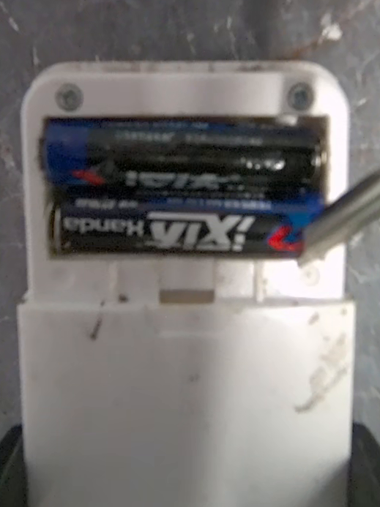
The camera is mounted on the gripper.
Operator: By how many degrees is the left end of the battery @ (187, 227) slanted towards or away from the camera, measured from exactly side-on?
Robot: 2 deg away from the camera
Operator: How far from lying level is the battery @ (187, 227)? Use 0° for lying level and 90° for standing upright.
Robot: 13 deg
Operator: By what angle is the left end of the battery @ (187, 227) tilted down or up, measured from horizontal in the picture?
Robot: 2 deg up
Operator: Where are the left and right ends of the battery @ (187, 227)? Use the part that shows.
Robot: (52, 223) and (322, 231)
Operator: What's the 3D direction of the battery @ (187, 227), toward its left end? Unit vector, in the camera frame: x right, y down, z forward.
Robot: (-1.00, -0.03, 0.03)
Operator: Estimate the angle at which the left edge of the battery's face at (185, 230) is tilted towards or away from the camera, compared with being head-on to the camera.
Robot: 2 deg away from the camera
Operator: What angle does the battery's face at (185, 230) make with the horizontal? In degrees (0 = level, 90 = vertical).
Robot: 14 deg
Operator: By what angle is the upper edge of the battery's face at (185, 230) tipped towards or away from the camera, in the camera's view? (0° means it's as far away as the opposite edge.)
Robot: 19 deg towards the camera
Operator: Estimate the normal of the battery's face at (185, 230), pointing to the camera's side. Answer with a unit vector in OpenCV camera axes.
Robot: (-0.03, 0.37, -0.93)
